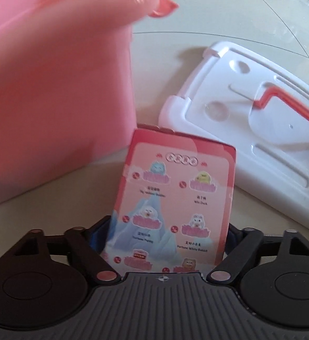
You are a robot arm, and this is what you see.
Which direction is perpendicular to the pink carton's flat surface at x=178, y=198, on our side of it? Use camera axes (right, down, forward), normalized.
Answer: x=-0.01, y=-0.36, z=-0.93
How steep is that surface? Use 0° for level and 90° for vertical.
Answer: 5 degrees
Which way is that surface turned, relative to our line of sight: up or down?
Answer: up
